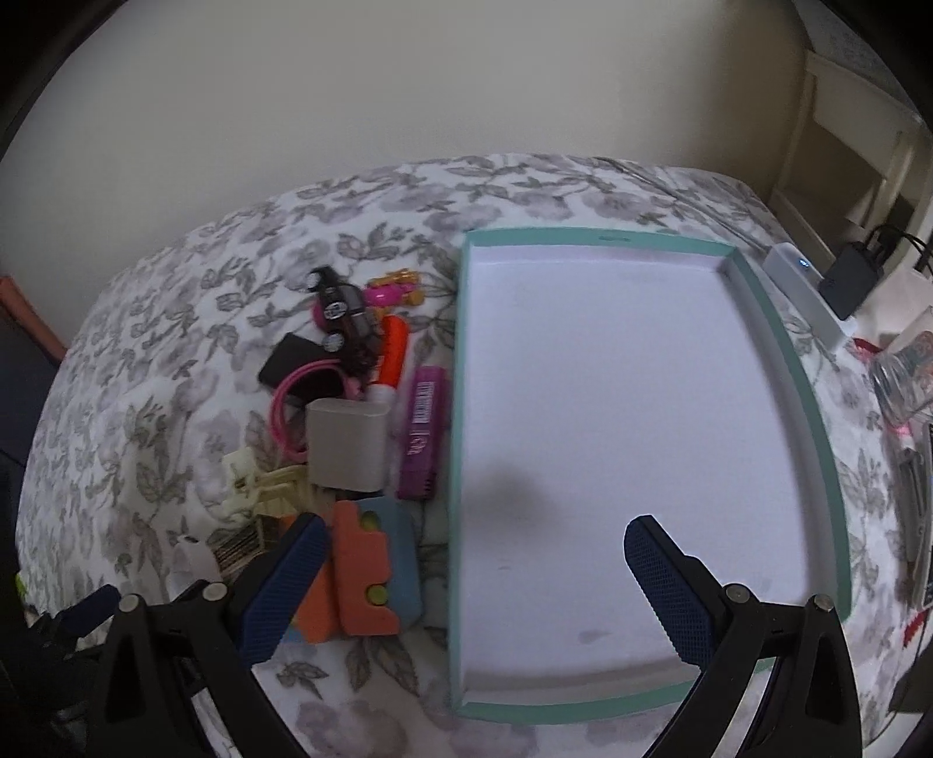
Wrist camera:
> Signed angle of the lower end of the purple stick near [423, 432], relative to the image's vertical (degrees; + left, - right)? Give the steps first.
Ends: lower [416, 501]; upper [431, 364]
Result: 6
